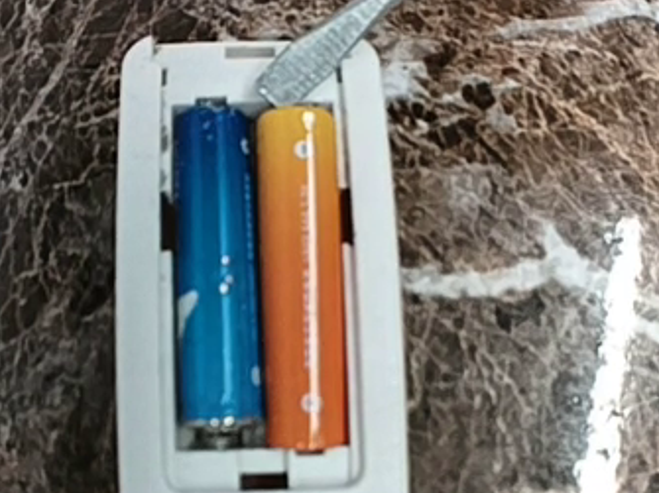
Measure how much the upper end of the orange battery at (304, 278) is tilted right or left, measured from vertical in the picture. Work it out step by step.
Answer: Ends: upper (295, 107); lower (310, 451)
Result: 3 degrees left.
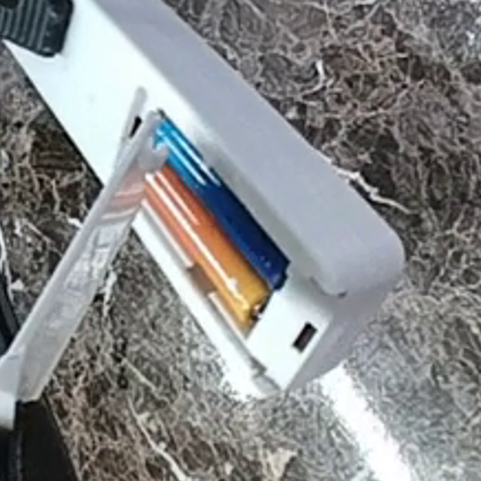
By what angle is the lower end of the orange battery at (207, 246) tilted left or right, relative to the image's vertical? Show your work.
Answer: Ends: lower (262, 316); upper (151, 176)
Result: 38 degrees right.
